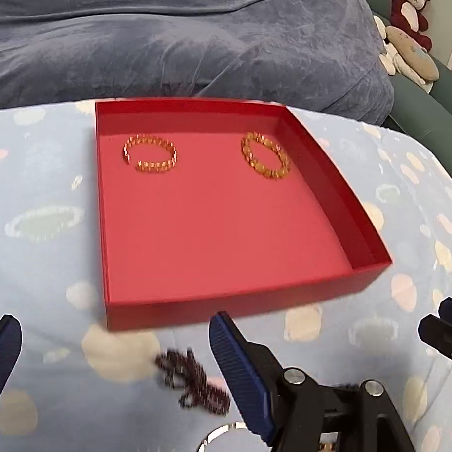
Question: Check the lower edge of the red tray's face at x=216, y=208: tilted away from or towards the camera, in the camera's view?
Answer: towards the camera

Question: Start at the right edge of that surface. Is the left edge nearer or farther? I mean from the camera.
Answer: nearer

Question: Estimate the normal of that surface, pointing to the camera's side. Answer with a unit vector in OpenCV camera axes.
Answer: (0.26, -0.62, -0.74)

